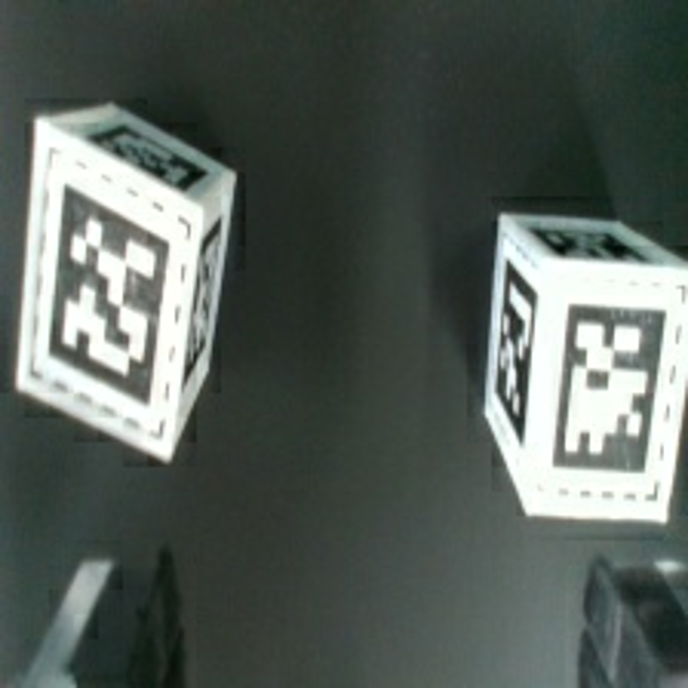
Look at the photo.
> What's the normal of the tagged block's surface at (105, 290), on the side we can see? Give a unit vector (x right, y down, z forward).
x=0.00, y=0.29, z=-0.96
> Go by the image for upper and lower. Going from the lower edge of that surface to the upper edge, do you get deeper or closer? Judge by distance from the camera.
Closer.
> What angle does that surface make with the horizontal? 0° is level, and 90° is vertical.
1 degree.
